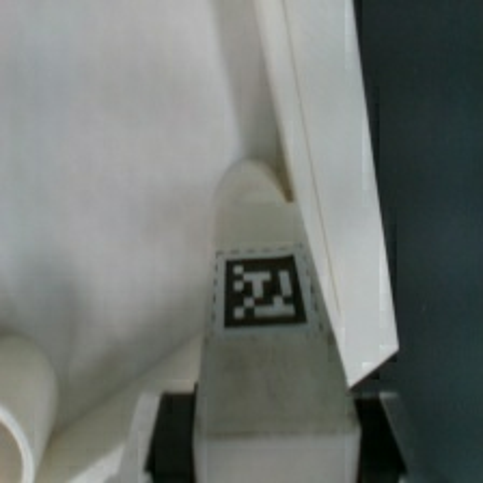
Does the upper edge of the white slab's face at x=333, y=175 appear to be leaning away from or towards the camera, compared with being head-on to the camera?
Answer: Towards the camera.
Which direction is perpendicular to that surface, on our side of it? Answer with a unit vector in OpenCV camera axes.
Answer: x=0.05, y=0.41, z=-0.91
